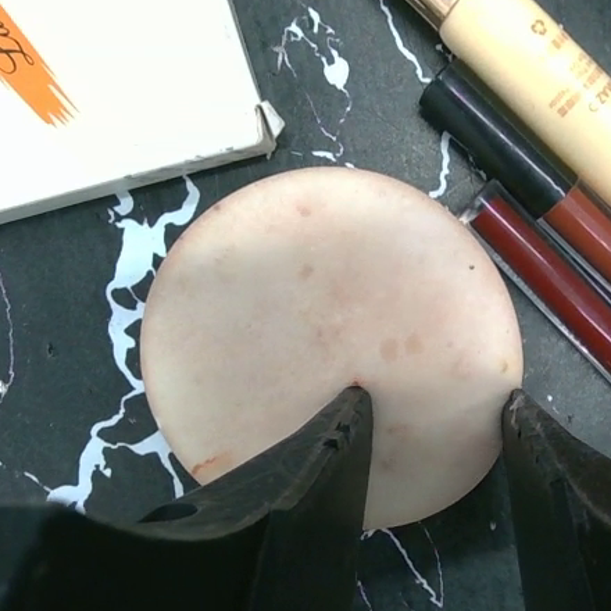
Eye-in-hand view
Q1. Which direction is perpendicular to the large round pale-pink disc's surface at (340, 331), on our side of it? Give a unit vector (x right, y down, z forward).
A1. x=-0.19, y=0.14, z=-0.97

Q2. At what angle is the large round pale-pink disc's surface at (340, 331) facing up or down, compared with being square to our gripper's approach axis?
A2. Up by 40 deg

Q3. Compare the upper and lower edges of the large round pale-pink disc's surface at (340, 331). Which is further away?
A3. Lower

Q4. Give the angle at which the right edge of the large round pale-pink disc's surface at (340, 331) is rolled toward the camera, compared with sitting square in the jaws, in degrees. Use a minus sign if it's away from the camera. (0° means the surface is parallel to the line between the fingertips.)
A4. -2

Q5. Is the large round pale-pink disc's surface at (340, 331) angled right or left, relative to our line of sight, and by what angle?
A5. Left by 8 deg

